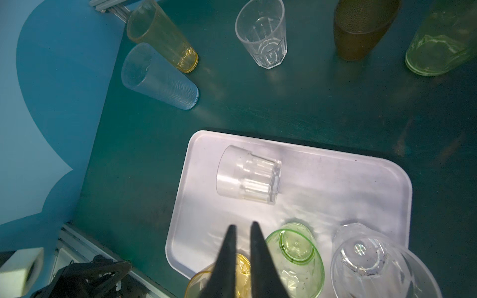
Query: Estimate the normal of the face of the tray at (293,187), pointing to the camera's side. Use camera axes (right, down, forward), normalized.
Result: (-0.41, -0.13, -0.90)
